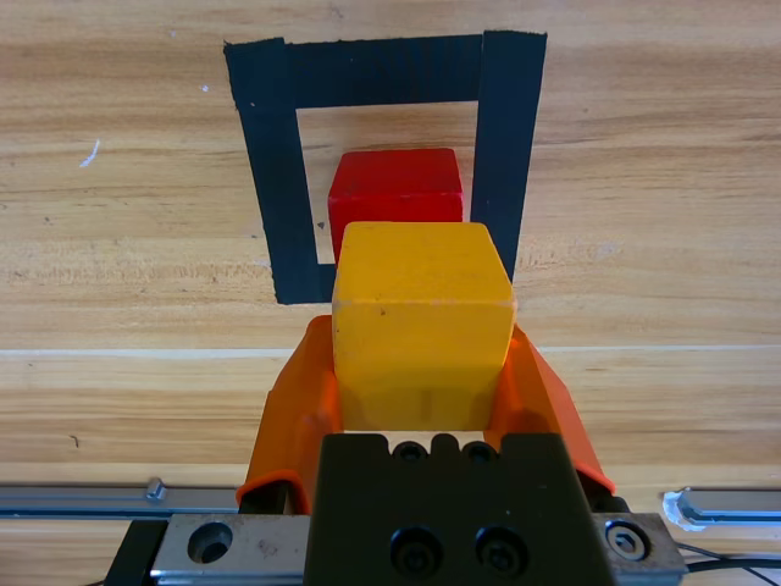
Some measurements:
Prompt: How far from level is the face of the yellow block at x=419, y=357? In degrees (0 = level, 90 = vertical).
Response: 3 deg

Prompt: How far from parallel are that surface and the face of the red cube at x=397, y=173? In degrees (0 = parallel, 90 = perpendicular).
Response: 87 deg

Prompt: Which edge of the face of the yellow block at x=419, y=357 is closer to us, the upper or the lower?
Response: upper

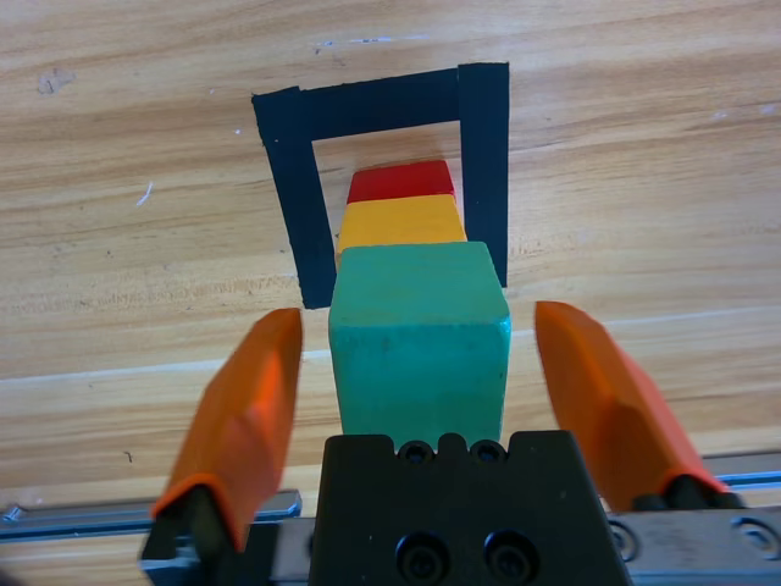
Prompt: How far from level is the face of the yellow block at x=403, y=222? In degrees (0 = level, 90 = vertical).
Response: 90 deg

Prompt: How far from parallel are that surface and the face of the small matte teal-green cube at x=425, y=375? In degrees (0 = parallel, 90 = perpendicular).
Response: 85 deg

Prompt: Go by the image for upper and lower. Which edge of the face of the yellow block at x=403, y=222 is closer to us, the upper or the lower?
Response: lower

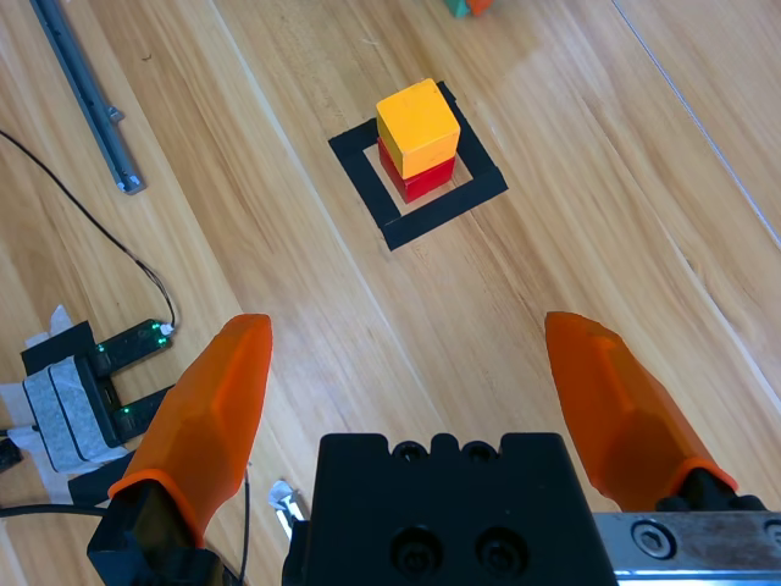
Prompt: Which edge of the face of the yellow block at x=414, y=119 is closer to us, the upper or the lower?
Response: lower

